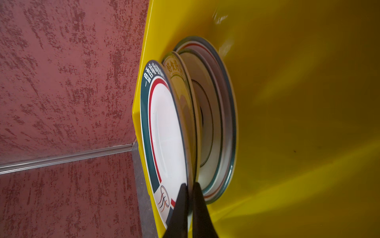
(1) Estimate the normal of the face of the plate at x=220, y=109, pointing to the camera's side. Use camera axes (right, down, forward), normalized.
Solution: [-0.87, 0.06, -0.49]
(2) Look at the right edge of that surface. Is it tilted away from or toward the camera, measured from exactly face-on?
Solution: toward
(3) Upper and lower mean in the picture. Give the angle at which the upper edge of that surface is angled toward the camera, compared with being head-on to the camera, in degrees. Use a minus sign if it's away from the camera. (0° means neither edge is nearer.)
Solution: 2
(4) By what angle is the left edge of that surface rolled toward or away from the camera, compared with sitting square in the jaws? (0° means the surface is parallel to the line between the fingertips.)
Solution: away by 62 degrees
